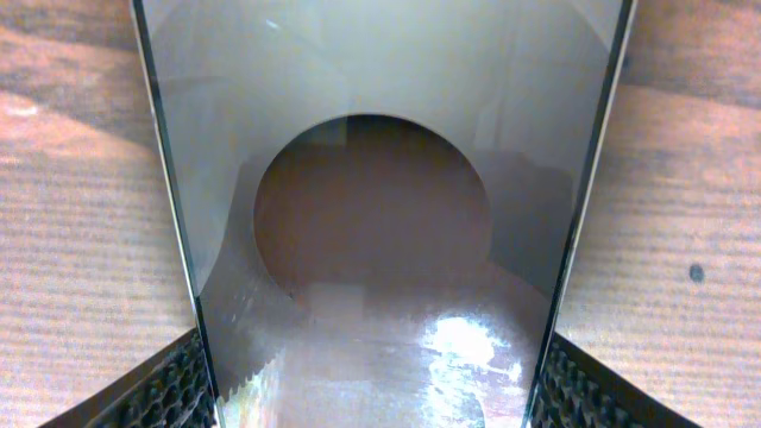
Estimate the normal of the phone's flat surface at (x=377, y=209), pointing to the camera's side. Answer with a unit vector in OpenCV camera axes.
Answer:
(-0.01, 0.35, -0.94)
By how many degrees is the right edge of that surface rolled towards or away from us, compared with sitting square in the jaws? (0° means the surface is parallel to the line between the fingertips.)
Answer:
0 degrees
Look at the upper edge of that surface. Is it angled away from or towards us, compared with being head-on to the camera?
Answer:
towards
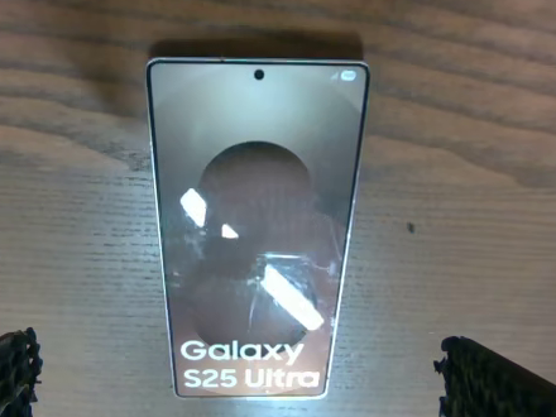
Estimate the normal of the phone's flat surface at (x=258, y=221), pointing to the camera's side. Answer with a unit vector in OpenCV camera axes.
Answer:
(0.10, 0.43, -0.90)
